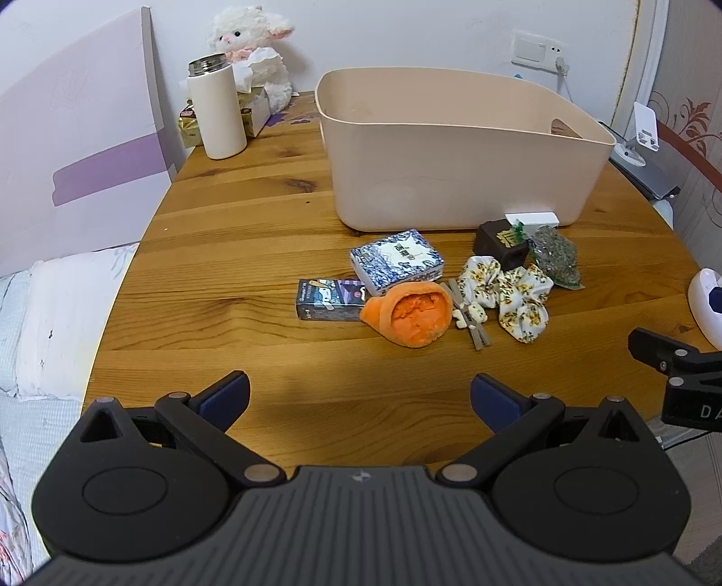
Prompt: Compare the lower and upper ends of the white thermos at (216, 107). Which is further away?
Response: the lower end

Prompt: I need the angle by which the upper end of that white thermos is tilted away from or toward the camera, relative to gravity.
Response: 1 degree toward the camera

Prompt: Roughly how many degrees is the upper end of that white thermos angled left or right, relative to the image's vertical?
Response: 11 degrees left

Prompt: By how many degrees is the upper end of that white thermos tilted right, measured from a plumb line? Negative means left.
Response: 1

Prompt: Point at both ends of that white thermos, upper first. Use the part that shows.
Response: (206, 56) and (227, 158)

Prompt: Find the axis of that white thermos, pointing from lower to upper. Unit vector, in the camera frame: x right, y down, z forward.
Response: (0.01, -0.63, -0.78)

